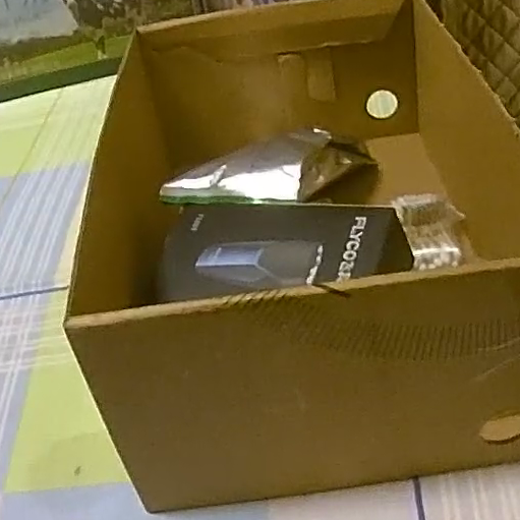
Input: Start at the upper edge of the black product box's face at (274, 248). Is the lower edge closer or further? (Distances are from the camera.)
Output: closer
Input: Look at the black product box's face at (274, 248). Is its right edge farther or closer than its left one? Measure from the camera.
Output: closer
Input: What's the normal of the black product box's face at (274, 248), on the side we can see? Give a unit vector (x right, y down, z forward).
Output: x=-0.28, y=-0.59, z=-0.75
